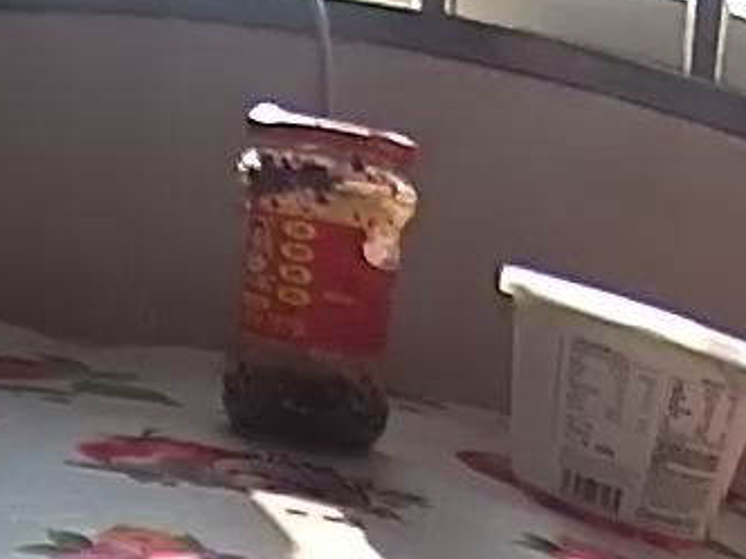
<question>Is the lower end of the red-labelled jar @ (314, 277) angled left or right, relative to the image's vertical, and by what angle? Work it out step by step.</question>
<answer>Ends: lower (304, 446); upper (319, 110)
Result: left by 3 degrees</answer>
